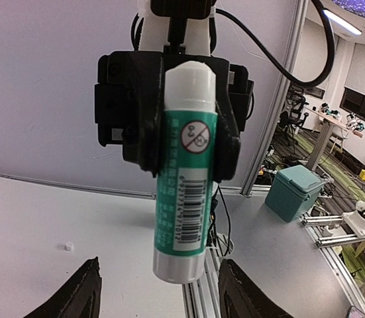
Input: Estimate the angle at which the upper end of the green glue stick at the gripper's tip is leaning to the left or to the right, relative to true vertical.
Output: left by 10°
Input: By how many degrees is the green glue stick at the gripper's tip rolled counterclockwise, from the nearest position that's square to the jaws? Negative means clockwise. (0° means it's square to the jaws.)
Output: -4
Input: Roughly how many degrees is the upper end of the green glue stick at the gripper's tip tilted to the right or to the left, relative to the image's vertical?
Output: right by 4°
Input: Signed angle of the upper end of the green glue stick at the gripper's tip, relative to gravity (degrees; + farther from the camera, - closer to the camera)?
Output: 23
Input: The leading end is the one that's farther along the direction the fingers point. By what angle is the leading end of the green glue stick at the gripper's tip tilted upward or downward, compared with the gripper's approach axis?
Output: up by 69°
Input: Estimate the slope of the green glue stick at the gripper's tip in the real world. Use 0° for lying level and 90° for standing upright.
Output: 65°
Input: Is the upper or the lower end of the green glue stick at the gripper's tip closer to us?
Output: upper
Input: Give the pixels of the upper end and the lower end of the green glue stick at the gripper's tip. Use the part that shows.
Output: x=191, y=61 and x=175, y=283
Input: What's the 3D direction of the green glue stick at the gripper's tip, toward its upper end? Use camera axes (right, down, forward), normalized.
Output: (0.07, -0.99, -0.09)
